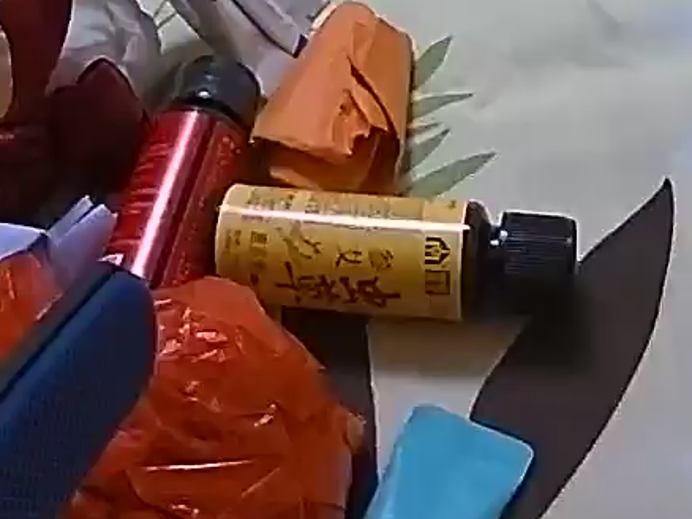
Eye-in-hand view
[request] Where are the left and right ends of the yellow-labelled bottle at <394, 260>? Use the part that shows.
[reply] <215, 237> and <575, 276>
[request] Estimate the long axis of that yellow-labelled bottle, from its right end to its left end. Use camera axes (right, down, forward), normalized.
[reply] x=-0.98, y=-0.11, z=0.14
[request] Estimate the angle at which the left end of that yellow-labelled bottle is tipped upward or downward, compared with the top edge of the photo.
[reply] up by 6°
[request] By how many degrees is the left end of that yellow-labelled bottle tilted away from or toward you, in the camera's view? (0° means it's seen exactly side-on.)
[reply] away by 6°
